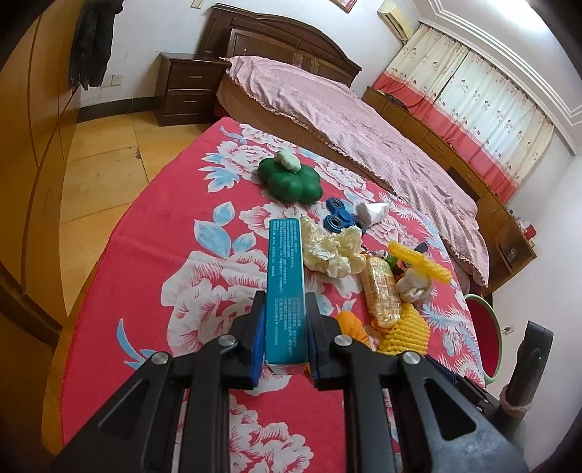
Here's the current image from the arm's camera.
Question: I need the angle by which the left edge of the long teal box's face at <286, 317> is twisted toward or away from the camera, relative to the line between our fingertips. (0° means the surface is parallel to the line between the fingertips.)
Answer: Away by 3°

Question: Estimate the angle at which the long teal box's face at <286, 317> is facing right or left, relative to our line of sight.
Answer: Left by 3°

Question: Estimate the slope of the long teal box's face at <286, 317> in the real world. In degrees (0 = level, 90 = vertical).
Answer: 25°

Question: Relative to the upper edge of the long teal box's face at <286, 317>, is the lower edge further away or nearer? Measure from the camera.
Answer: Nearer

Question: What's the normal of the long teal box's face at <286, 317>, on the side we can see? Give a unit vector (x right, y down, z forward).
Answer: x=-0.03, y=-0.60, z=-0.80

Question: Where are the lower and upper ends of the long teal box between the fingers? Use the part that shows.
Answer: <287, 372> and <284, 217>

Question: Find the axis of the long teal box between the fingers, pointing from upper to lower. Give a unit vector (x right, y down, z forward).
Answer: x=0.03, y=0.79, z=-0.61

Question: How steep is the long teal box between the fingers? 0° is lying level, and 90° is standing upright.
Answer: 3°

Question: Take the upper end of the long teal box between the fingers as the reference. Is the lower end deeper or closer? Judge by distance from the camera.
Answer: Closer

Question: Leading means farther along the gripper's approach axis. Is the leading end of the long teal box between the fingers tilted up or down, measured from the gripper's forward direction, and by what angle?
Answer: Up by 38°

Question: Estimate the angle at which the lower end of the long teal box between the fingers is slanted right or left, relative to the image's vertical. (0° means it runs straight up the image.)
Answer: Right by 1°

